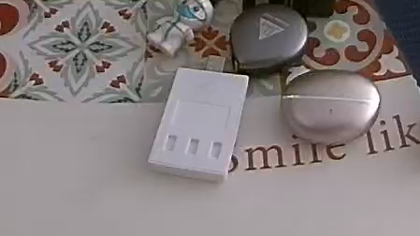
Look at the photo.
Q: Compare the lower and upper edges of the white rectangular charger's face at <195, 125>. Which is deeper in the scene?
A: the upper edge
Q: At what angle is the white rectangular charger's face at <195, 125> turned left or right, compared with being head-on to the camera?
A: 1° left
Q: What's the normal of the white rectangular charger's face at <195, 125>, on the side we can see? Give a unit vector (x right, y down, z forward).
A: (0.01, -0.44, -0.90)
